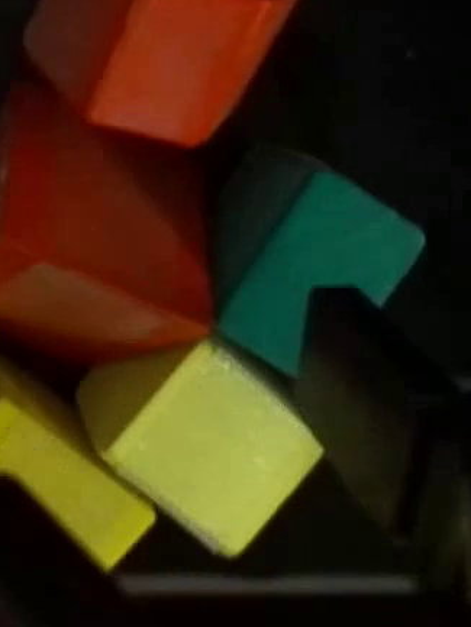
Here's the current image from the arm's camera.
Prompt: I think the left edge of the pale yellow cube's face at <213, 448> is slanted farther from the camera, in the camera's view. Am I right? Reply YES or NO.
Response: NO

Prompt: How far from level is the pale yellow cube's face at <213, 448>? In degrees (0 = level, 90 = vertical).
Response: 1°

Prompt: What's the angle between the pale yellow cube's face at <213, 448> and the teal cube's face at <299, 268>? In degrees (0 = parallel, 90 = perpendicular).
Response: 3°

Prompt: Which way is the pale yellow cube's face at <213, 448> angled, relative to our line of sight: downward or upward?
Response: down

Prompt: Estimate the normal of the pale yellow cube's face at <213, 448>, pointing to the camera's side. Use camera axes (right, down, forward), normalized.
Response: (0.33, 0.30, -0.89)

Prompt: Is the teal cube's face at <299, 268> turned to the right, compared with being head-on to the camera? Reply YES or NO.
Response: YES

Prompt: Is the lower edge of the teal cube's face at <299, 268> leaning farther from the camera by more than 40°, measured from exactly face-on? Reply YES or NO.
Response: NO

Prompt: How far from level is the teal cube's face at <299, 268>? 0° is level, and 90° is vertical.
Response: 4°

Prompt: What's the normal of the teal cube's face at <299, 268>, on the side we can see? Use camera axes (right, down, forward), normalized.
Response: (0.29, 0.31, -0.91)

